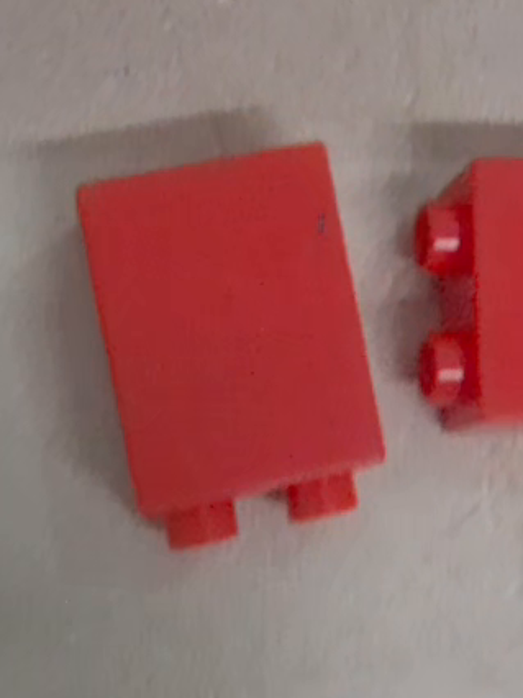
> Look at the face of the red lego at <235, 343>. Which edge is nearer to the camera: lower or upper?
The lower edge
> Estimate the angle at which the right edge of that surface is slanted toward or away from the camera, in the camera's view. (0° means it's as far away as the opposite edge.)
6 deg away from the camera
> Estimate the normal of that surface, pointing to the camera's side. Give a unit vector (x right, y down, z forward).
x=0.13, y=-0.17, z=-0.98
